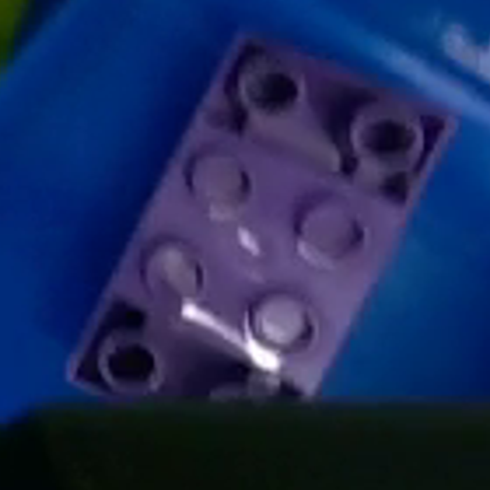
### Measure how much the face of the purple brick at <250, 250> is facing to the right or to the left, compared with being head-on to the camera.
To the right by 3°

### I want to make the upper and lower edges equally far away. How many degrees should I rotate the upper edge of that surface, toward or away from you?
Turn it away from me by 5°

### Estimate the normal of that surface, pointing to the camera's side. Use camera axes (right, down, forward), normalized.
x=0.06, y=0.09, z=-0.99

